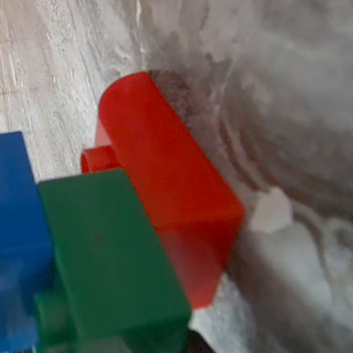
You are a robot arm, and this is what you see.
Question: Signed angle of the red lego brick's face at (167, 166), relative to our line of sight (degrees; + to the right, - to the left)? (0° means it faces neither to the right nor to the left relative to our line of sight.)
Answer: 12

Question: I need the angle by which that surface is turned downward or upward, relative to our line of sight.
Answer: 45 degrees up

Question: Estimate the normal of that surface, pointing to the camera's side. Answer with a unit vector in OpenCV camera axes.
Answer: (0.16, -0.69, -0.70)

